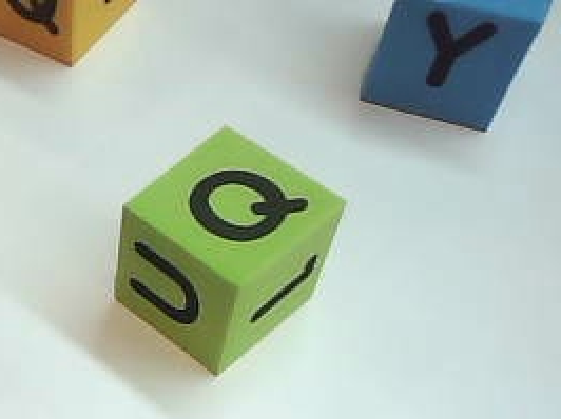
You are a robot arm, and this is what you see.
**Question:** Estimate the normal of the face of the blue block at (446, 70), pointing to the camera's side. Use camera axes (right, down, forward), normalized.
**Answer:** x=-0.30, y=0.66, z=-0.68

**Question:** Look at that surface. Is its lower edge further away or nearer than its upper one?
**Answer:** further away

